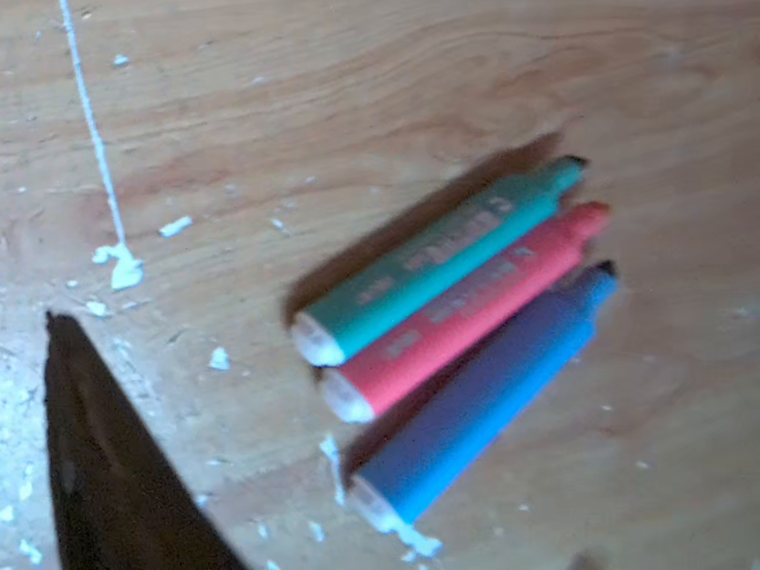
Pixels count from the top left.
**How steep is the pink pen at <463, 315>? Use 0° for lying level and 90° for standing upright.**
1 degree

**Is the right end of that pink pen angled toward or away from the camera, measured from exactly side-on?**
away

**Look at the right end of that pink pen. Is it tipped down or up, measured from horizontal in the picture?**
up

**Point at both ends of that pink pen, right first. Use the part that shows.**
<609, 207> and <333, 410>

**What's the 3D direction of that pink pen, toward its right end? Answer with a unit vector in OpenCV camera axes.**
(0.66, -0.54, 0.52)

